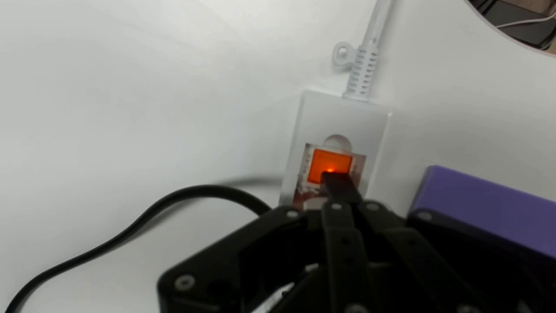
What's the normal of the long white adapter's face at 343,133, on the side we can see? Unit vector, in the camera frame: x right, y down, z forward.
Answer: [-0.11, 0.25, -0.96]
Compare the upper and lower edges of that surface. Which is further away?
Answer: lower
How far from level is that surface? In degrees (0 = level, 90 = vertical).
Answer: 1 degree
